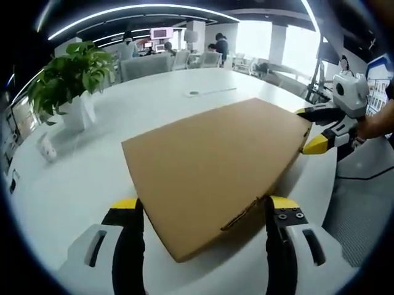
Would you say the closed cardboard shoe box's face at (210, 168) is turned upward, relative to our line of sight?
yes

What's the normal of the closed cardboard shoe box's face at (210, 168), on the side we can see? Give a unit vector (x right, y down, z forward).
[-0.02, -0.75, -0.66]

